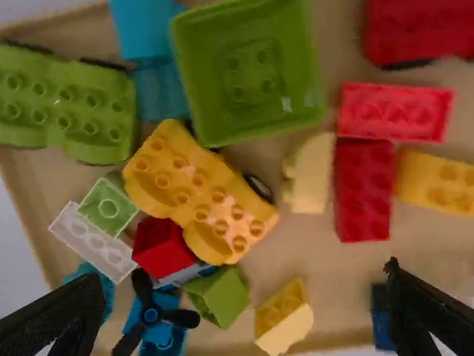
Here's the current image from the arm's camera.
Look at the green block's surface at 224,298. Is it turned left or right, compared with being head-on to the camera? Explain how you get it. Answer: Normal (right, down, forward): [0.59, -0.05, -0.80]
Result: right
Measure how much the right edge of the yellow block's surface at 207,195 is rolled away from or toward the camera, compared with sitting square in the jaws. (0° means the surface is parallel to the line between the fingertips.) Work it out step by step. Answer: Normal (right, down, forward): [-0.06, 0.27, -0.96]
Line between the fingertips: [1.00, -0.01, -0.03]
Result: 2° toward
